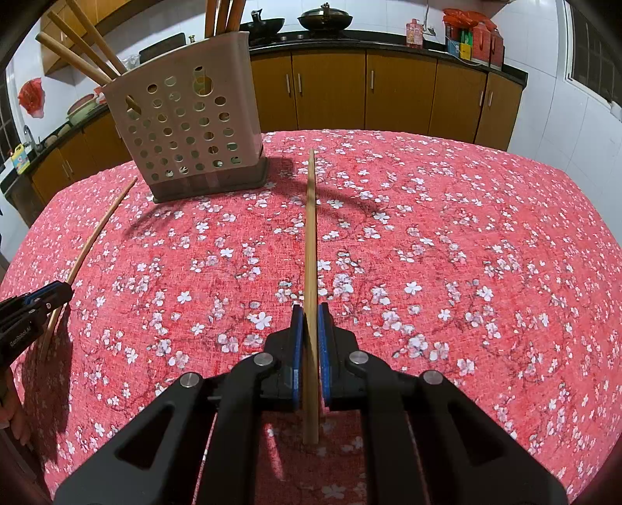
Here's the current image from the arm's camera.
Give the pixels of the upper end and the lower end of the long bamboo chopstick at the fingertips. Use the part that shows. 310,148 and 311,443
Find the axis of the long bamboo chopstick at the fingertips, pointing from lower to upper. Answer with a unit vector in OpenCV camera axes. x=0.00, y=-0.75, z=0.66
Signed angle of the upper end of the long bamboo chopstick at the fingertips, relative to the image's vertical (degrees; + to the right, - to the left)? 0
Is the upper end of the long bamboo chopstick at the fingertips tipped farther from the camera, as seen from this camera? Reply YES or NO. YES
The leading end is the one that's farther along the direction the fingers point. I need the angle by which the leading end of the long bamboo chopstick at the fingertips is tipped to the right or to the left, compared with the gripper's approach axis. 0°
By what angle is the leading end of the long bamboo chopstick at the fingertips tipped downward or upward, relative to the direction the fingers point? up by 33°
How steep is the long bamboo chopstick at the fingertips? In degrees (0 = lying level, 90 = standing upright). 1°
